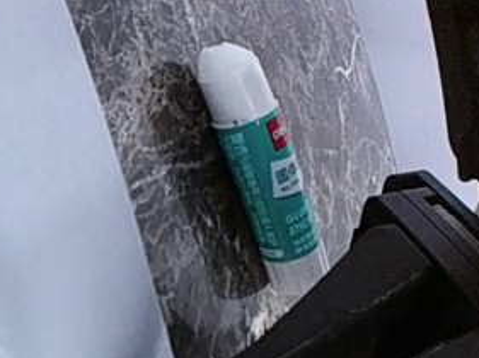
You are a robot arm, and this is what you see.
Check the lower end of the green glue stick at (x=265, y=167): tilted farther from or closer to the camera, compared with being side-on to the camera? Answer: Farther.
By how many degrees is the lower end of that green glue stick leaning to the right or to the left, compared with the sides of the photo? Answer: Right by 18°.
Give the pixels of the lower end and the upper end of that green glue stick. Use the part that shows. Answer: (x=303, y=293) and (x=219, y=43)
